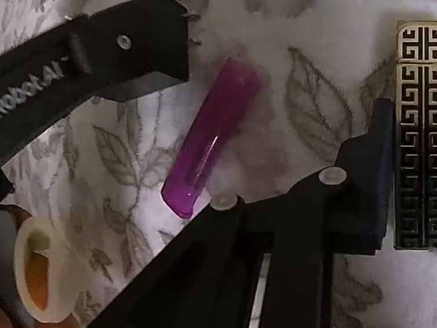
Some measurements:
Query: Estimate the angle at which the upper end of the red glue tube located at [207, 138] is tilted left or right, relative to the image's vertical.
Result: 27° right
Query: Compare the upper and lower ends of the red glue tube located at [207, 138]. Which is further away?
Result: lower
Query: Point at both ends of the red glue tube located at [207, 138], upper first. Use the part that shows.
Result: [246, 65] and [173, 212]
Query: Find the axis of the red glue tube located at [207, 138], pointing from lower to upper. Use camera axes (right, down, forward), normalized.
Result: (0.45, -0.81, -0.37)
